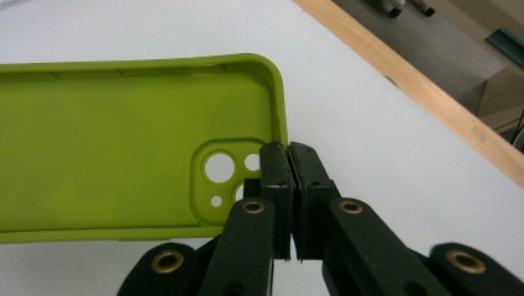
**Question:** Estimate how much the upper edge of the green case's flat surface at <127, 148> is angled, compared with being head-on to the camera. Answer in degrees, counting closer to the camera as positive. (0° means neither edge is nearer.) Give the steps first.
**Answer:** Normal (right, down, forward): (0.02, -0.18, -0.98)
Result: -11

